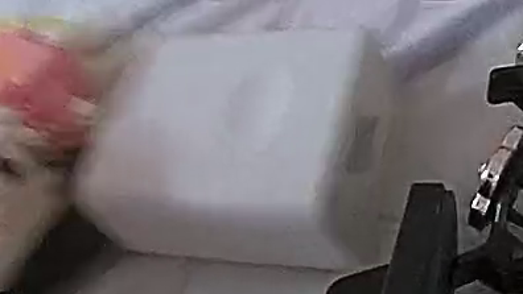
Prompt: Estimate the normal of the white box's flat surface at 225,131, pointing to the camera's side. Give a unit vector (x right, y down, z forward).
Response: x=-0.38, y=-0.52, z=-0.76

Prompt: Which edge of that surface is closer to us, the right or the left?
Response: The right edge

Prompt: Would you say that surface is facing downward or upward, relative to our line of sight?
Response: Upward

